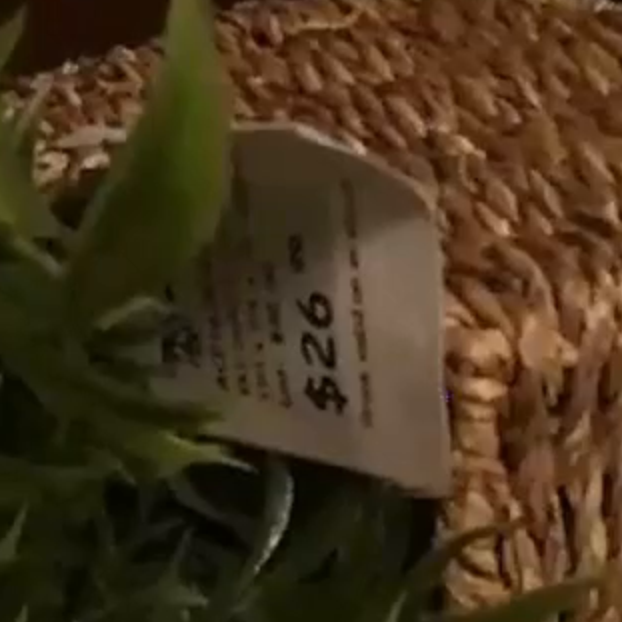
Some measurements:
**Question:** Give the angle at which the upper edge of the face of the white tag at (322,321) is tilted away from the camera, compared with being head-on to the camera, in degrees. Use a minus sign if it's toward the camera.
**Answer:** -4

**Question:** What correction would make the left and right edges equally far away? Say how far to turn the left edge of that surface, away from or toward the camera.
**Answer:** Turn it toward the camera by 12°.

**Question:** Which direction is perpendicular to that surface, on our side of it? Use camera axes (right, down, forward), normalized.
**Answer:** x=-0.20, y=0.07, z=-0.98

